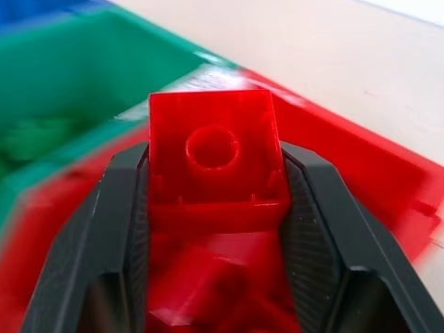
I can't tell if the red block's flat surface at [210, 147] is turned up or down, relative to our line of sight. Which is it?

up

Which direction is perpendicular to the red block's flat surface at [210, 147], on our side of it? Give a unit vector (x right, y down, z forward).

[0.01, -0.34, -0.94]

